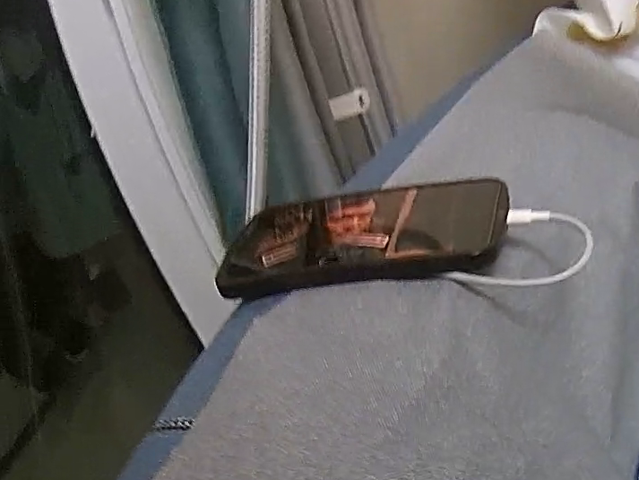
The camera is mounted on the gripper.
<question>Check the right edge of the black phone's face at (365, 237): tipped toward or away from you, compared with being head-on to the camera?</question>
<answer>toward</answer>
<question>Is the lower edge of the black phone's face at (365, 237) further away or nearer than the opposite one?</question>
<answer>nearer</answer>
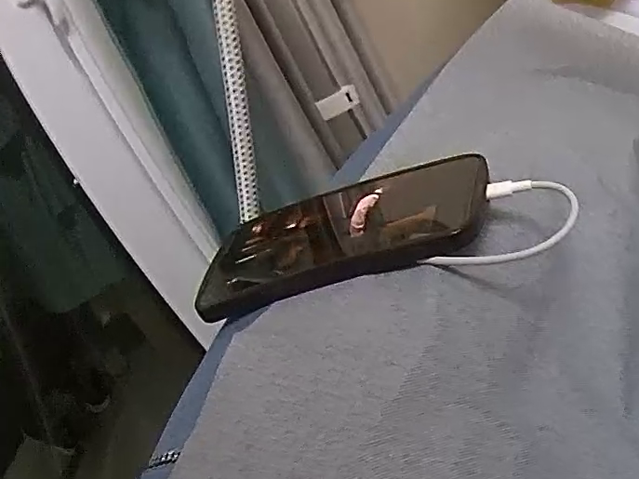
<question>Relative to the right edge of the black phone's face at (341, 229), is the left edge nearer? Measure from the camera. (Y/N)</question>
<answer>N</answer>
